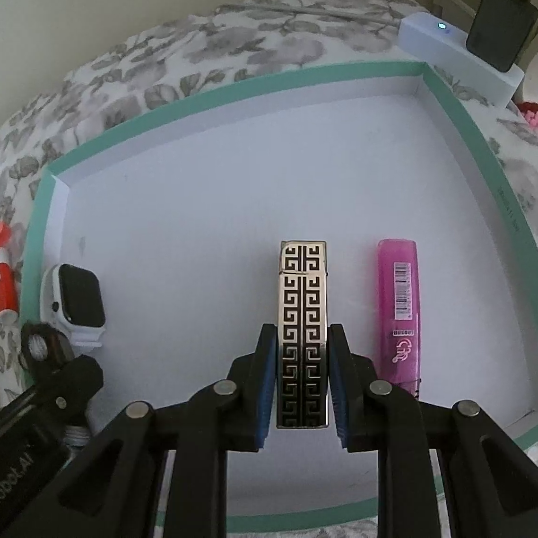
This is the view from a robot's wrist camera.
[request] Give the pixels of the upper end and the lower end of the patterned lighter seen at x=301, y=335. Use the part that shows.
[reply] x=303, y=241 and x=300, y=428
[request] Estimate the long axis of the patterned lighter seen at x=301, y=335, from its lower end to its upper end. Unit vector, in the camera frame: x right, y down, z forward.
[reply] [0.05, -0.94, 0.33]
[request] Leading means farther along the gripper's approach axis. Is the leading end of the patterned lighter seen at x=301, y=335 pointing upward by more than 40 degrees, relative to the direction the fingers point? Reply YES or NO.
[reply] YES
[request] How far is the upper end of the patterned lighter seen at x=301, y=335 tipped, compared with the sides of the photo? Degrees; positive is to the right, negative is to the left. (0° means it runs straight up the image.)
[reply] 1
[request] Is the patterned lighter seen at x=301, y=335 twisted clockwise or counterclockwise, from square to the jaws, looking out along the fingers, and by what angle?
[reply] clockwise by 1 degree
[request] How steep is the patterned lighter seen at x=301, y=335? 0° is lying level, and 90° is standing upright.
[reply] 3 degrees
